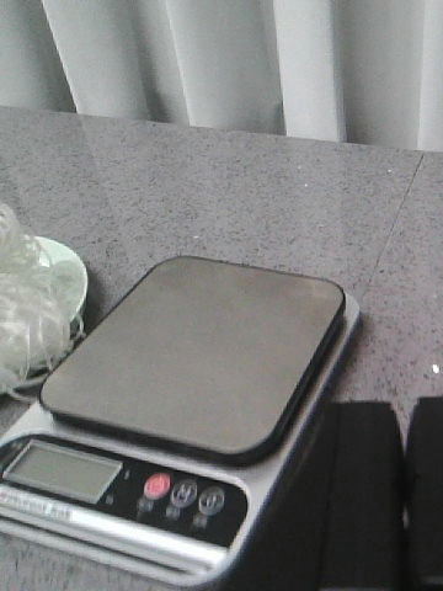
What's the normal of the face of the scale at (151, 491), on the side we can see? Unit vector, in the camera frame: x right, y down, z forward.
(-0.20, -0.70, -0.68)

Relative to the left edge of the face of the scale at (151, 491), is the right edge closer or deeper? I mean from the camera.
closer

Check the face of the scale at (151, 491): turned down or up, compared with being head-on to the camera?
up

